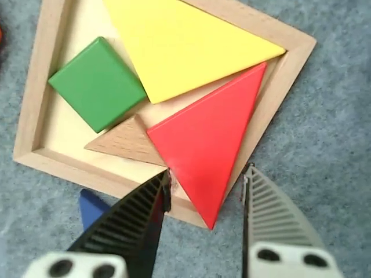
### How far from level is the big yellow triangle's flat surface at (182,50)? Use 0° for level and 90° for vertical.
2 deg

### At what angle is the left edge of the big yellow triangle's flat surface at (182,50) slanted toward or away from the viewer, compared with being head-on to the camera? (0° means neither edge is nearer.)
1 deg away from the viewer

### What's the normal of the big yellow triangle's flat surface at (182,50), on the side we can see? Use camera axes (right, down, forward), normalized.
(-0.01, 0.35, -0.93)

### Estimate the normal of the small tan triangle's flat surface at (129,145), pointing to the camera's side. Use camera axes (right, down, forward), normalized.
(-0.04, 0.40, -0.92)

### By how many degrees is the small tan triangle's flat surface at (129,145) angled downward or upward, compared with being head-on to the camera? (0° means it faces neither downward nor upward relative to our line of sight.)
26 deg downward

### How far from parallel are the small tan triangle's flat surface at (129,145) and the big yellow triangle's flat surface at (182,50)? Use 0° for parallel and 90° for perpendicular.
3 deg

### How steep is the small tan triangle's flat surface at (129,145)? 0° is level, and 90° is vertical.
2 deg

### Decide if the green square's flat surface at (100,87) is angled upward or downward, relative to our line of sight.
downward

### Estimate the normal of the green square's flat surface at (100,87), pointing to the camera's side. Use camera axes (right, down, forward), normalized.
(-0.02, 0.37, -0.93)

